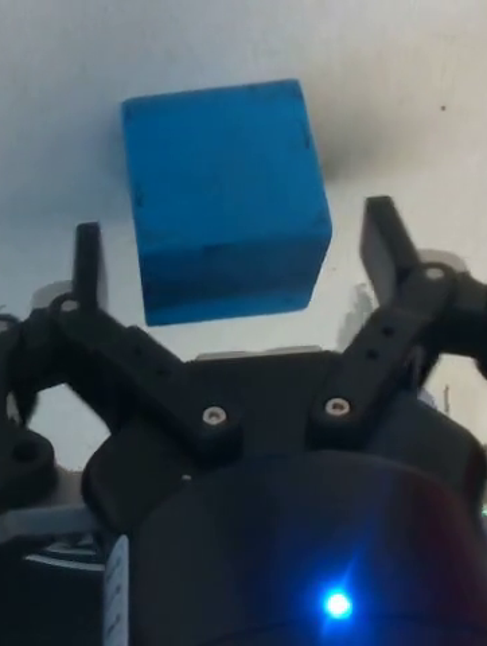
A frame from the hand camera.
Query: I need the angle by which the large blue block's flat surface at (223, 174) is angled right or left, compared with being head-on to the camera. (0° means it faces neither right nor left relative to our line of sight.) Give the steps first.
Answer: Normal (right, down, forward): (0.06, -0.41, -0.91)
Result: 2° right.
